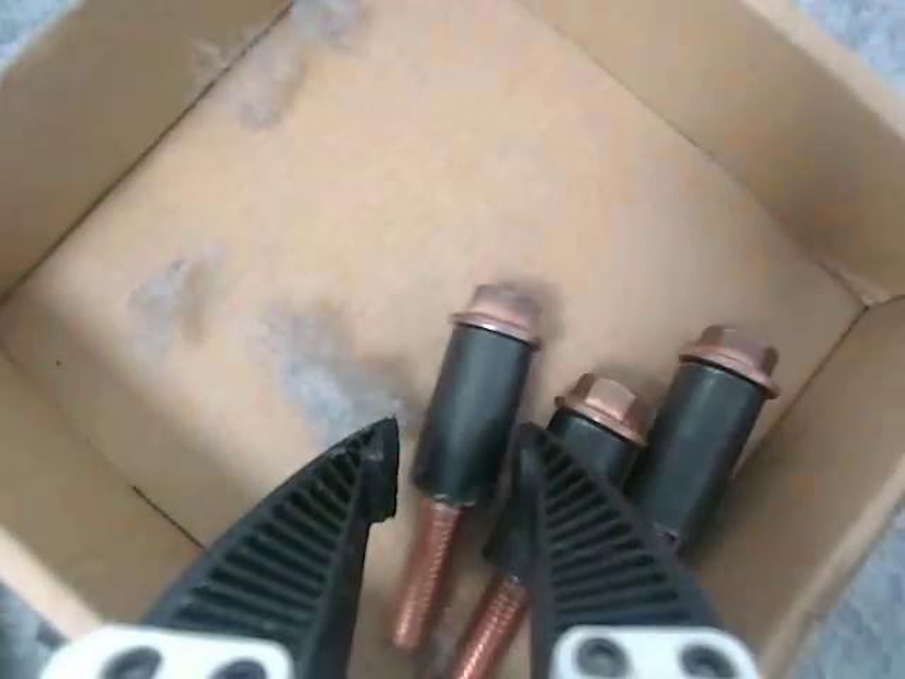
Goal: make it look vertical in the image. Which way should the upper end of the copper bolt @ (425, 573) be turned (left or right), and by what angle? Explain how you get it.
Ends: upper (441, 501); lower (407, 651)
Result: turn it left by 13 degrees
